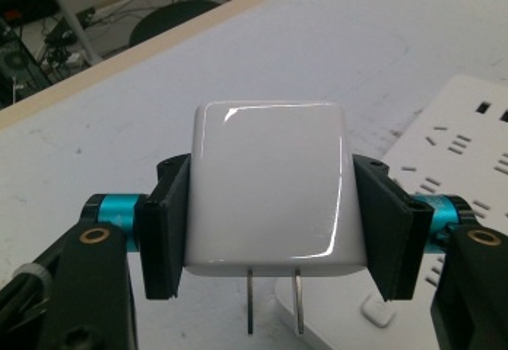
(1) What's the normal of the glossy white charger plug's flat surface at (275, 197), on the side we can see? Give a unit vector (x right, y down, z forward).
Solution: (0.02, -0.37, -0.93)
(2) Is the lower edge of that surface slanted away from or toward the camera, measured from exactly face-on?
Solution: toward the camera
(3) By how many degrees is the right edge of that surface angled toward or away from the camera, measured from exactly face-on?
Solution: away from the camera by 5°
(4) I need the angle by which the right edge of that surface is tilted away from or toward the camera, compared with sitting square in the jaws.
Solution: toward the camera by 1°
